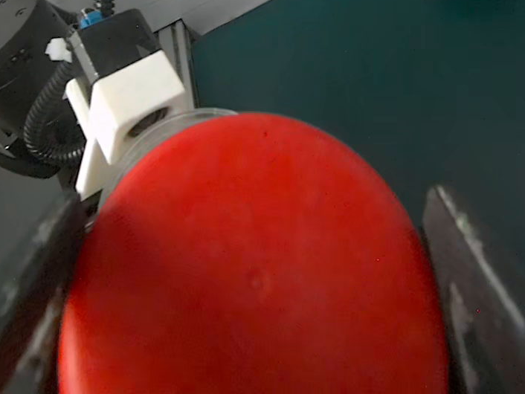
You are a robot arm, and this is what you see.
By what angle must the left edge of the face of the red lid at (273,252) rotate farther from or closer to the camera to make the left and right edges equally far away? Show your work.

Normal (right, down, forward): x=0.11, y=-0.21, z=-0.97
Result: Turn it 7 deg farther from the camera.

